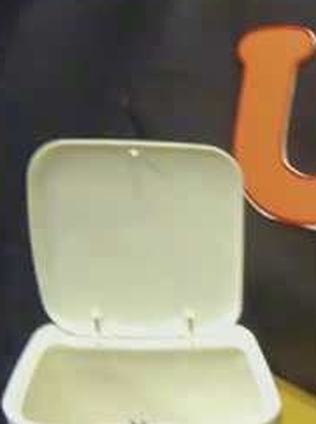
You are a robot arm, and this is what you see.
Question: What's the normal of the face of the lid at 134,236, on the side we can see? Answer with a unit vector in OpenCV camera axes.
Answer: (-0.01, 0.28, -0.96)

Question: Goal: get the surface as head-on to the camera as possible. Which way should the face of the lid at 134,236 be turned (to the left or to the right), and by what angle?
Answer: turn it 3° to the right

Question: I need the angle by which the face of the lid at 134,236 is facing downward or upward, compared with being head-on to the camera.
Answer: 19° downward

